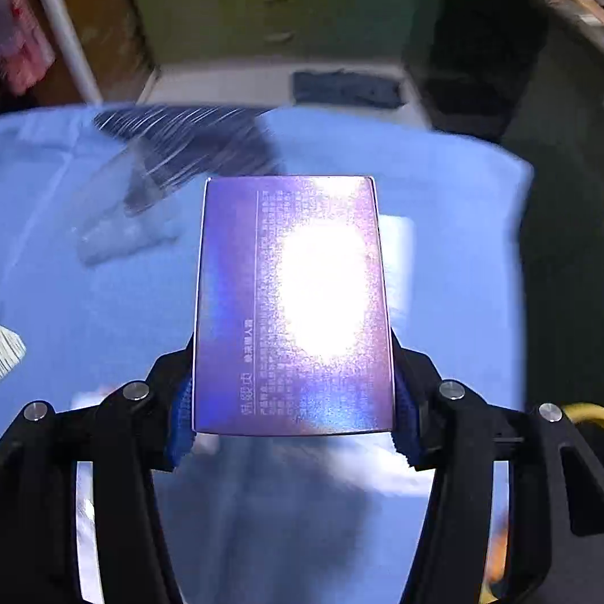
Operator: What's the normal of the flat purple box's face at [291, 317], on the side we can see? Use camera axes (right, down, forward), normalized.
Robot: (0.10, -0.28, -0.95)
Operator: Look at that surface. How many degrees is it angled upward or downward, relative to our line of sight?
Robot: up by 14°
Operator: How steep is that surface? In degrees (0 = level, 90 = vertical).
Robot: 6°
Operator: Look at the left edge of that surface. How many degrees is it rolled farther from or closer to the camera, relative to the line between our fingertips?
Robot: closer by 3°
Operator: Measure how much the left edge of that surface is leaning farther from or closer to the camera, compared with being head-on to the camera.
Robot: closer by 4°
